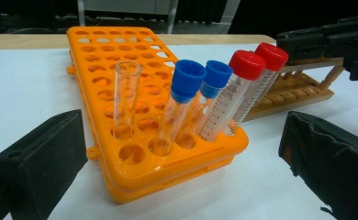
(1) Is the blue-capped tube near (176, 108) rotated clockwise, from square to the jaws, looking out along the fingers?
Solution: Yes.
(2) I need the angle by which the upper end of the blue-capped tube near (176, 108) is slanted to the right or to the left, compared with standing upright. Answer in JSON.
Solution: {"direction": "right", "degrees": 2}
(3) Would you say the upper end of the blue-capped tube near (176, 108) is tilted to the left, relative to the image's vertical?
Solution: No.
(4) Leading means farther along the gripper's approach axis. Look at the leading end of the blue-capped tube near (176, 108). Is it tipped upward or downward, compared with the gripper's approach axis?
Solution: Down.
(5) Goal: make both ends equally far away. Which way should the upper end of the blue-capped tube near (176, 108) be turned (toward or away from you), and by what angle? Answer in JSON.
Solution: {"turn": "away", "degrees": 50}
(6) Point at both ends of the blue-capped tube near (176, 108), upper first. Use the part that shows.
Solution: (194, 61) and (158, 155)
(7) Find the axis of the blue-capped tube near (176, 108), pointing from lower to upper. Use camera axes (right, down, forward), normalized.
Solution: [0.25, -0.64, -0.72]
